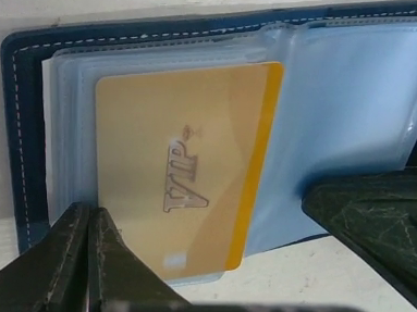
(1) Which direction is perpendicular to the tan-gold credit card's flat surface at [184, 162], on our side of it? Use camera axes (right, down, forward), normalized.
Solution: [0.45, 0.49, -0.75]
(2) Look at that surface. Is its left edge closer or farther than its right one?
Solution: Closer
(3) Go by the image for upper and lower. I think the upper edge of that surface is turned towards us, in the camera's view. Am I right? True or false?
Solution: True
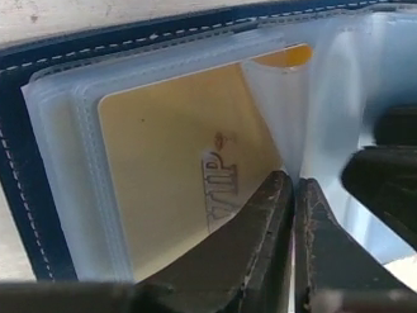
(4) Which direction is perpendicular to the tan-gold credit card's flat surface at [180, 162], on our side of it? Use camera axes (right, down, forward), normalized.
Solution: [0.31, 0.51, -0.80]
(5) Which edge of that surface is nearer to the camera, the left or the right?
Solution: The left edge
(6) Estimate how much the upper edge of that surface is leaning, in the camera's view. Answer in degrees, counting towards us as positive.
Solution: 33
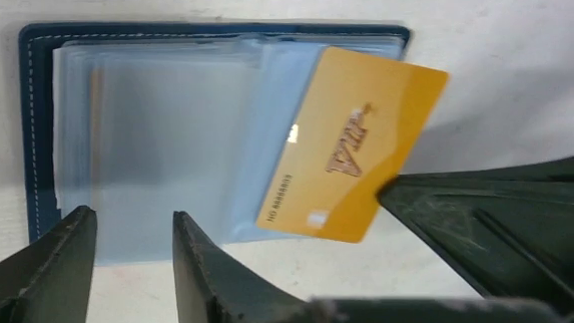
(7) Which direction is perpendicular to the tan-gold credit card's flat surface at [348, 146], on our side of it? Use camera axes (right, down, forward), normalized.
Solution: [0.31, 0.46, -0.83]
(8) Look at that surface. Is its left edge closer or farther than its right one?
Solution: Closer
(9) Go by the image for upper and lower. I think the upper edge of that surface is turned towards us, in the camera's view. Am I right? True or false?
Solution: True
